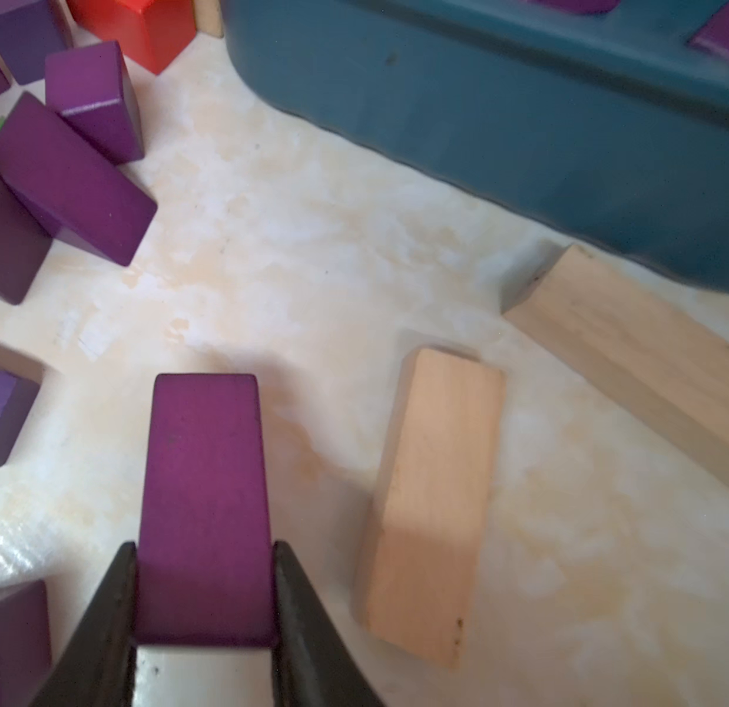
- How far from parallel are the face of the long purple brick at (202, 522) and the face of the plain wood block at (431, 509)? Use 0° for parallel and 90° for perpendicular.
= 18 degrees
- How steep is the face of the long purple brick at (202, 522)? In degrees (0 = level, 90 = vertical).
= 18 degrees
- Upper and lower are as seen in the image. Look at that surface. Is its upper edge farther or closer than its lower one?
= Farther
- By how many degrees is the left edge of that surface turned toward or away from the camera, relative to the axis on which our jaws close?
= 6 degrees away
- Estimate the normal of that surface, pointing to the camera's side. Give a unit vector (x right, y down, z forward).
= [0.22, -0.55, -0.81]
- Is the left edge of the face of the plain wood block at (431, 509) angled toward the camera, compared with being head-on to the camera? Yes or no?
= Yes
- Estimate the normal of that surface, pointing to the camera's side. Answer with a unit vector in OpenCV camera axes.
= [0.24, -0.26, -0.94]
